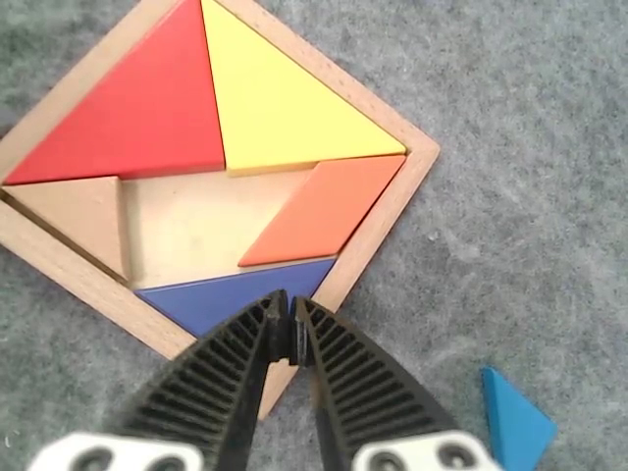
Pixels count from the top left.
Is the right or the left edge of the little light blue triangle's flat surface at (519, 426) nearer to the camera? The left edge.
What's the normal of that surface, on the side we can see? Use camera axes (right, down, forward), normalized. (0.17, -0.17, -0.97)
